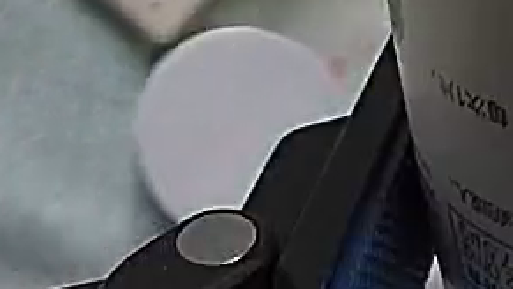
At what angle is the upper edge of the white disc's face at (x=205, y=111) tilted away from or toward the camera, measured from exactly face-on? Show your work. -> Normal (right, down, forward): x=0.10, y=0.11, z=-0.99
Result: toward the camera by 5 degrees
